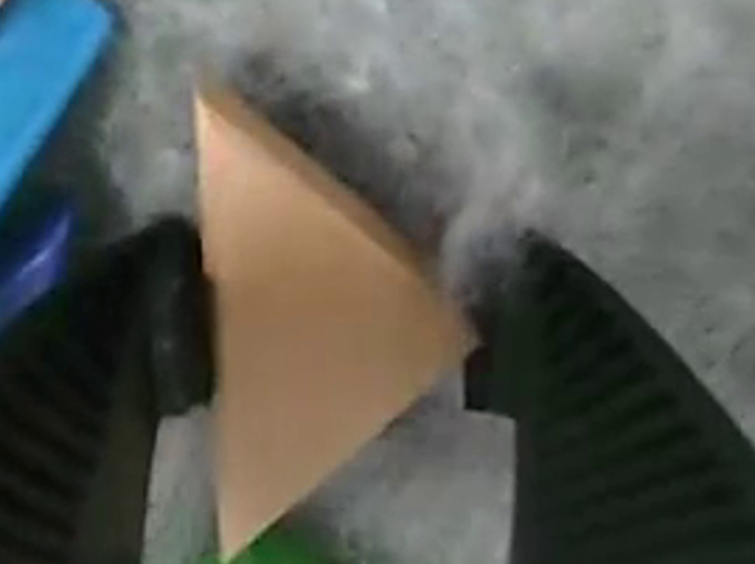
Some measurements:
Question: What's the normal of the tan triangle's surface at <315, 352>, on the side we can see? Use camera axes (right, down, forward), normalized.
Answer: [0.07, 0.51, -0.86]

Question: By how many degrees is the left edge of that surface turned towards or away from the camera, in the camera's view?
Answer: 2° towards

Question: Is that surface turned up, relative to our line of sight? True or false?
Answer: False

